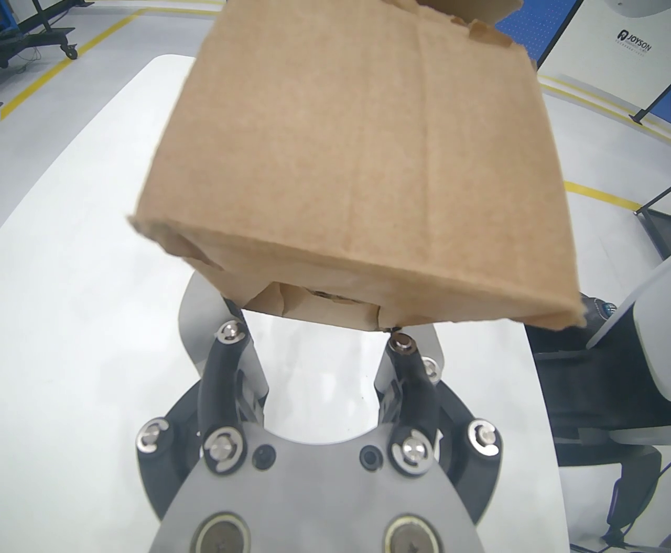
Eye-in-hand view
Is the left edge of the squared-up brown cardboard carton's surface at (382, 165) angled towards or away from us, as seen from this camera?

Towards.

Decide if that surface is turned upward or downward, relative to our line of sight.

Up.

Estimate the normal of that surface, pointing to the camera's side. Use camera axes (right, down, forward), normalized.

x=0.16, y=-0.24, z=-0.96

